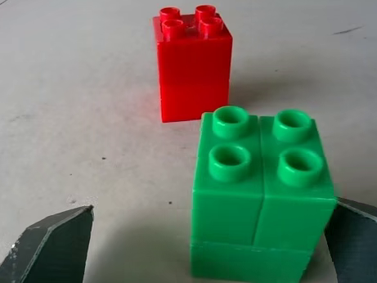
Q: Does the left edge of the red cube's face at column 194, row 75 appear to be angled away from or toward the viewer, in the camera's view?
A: toward the viewer
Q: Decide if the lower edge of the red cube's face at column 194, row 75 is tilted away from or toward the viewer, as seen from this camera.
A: away from the viewer
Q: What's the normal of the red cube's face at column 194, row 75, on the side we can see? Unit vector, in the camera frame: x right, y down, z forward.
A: (0.18, 0.50, -0.85)
